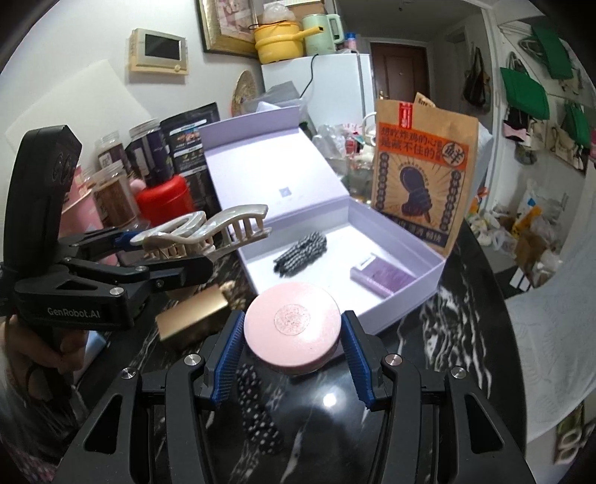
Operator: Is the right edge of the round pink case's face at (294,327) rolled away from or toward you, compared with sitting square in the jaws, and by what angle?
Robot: 6 degrees toward
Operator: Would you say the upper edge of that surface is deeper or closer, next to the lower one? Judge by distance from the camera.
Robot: deeper
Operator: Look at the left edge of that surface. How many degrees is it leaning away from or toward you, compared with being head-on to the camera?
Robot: 6 degrees away
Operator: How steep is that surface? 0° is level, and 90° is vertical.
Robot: 9 degrees
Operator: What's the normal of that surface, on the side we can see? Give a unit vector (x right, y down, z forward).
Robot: x=-0.08, y=-0.71, z=-0.70
